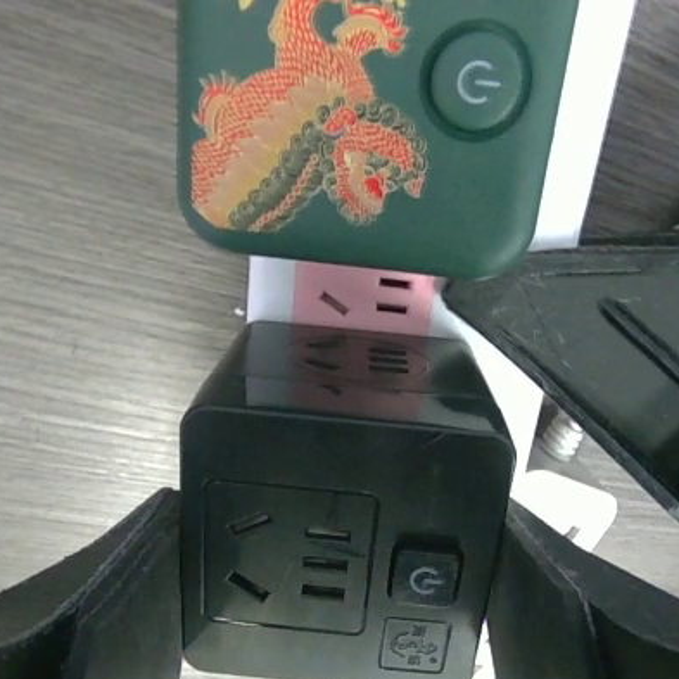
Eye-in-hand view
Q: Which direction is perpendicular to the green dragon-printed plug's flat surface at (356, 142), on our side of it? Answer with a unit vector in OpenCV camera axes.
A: x=-0.10, y=0.31, z=-0.95
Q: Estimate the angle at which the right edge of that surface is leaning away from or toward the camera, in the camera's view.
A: 4° toward the camera.
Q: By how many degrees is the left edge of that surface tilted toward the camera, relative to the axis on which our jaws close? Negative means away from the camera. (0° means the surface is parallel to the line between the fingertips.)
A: -5
